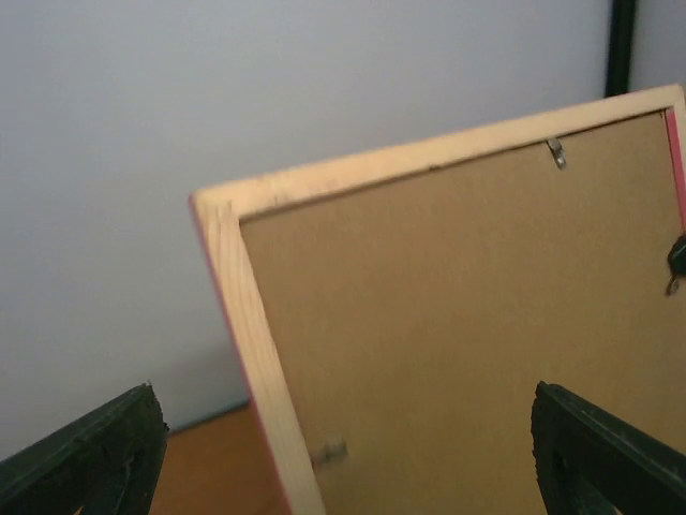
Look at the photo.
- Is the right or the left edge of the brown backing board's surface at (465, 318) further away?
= Right
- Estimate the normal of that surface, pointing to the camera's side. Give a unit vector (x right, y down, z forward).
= x=0.43, y=0.03, z=-0.90
